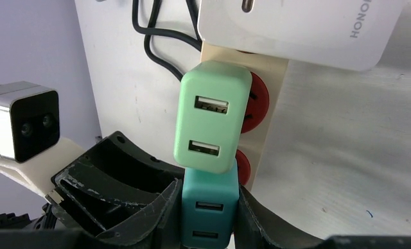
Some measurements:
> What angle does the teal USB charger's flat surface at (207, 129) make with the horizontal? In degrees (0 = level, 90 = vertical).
45°
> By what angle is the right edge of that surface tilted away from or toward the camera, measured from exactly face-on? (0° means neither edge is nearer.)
8° toward
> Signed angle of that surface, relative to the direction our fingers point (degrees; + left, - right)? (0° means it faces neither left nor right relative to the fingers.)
7
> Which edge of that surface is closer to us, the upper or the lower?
upper
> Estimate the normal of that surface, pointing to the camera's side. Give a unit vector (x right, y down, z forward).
x=-0.14, y=0.29, z=-0.95
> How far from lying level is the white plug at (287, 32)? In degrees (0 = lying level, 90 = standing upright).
29°
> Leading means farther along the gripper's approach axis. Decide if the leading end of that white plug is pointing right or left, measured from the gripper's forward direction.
left
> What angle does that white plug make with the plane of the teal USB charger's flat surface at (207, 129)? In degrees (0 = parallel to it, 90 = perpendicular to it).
16°
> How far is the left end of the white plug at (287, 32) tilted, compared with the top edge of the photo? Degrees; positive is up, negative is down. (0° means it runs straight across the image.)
5
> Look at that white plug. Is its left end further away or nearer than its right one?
further away
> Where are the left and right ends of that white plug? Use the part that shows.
(198, 24) and (390, 41)
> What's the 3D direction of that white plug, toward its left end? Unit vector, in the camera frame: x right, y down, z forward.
x=-0.91, y=-0.20, z=0.36
